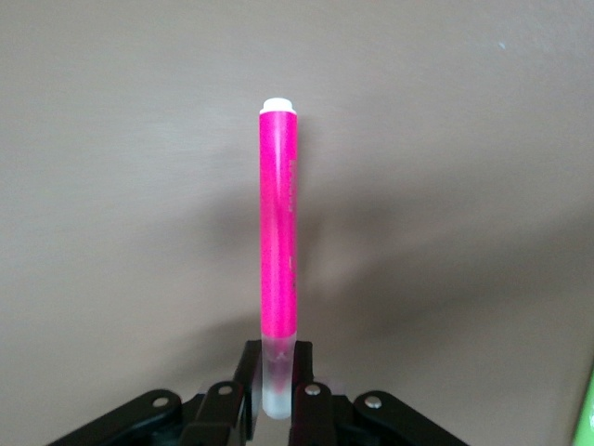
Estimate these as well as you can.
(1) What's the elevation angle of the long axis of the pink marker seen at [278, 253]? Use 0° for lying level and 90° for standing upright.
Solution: 1 deg.
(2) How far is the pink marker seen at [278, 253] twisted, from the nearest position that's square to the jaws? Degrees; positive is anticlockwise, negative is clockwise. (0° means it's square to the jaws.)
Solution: -2
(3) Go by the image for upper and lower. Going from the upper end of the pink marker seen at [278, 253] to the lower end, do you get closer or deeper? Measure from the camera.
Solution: Deeper.
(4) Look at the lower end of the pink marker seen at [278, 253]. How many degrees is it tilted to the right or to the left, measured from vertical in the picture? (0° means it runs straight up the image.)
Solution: 0 deg.
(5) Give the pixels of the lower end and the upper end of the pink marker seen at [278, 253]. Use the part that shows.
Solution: [277, 418] and [279, 98]
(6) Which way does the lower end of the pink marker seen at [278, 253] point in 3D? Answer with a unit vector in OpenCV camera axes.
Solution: (-0.01, 0.99, 0.14)
